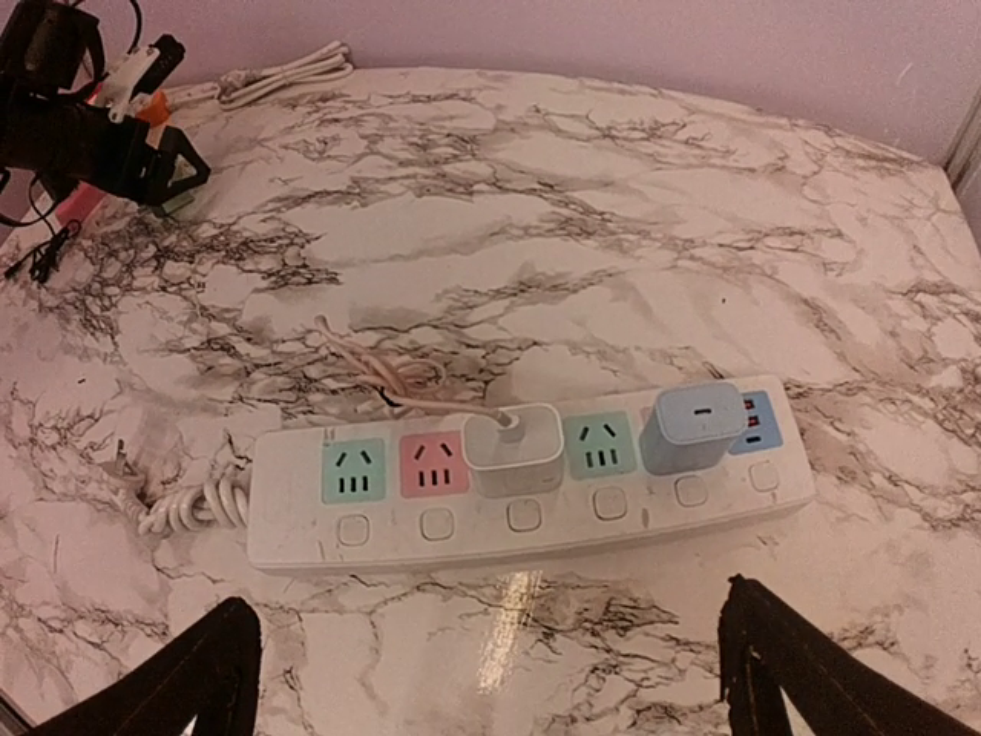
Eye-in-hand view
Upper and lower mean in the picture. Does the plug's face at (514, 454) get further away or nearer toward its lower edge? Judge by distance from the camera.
nearer
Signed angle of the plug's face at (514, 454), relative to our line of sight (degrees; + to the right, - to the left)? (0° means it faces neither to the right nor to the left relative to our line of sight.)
-3
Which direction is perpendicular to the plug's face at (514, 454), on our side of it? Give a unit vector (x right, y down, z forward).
(-0.08, -0.46, -0.88)
